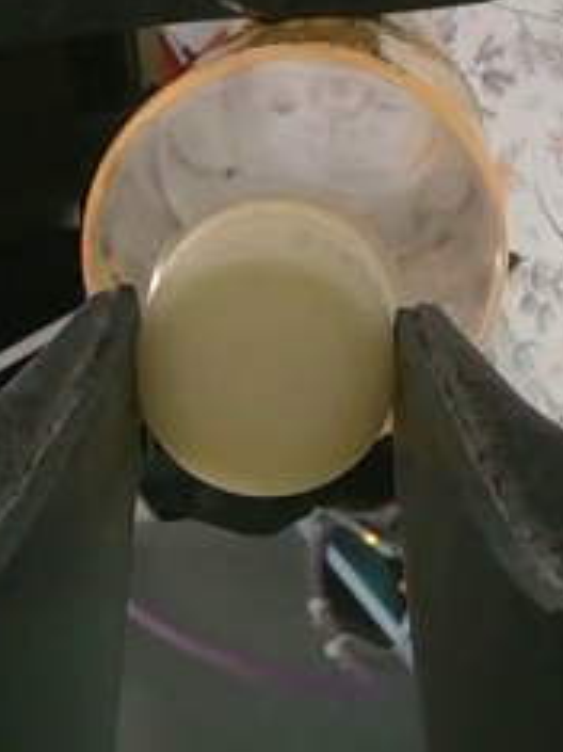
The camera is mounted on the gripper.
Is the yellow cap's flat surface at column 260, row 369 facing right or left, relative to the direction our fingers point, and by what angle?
Left by 1°.

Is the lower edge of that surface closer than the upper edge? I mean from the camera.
No.

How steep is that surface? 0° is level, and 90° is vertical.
62°.

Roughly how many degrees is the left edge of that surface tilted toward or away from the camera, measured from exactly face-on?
Away by 2°.

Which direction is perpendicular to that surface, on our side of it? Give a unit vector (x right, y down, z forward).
(-0.02, 0.41, -0.91)

